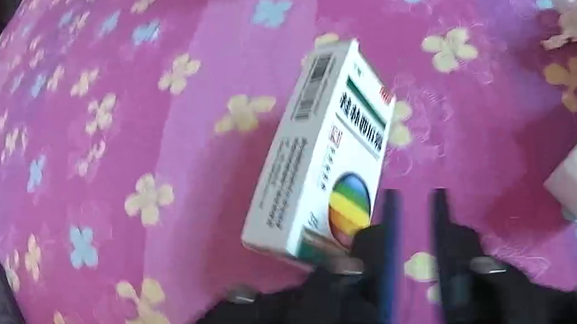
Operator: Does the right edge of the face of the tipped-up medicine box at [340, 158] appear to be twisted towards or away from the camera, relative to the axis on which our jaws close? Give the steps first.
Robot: Normal (right, down, forward): x=0.67, y=-0.05, z=-0.74
Line between the fingertips: x=0.94, y=0.03, z=-0.33
Result: Away from the camera.
